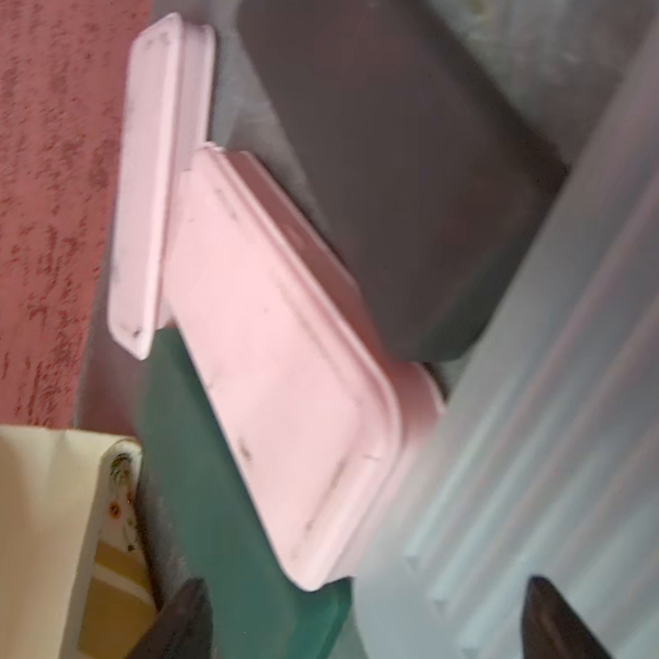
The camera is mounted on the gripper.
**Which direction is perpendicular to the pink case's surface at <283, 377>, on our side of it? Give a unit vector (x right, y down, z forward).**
x=-0.80, y=-0.03, z=-0.60

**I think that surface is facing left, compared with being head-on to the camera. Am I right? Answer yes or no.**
yes

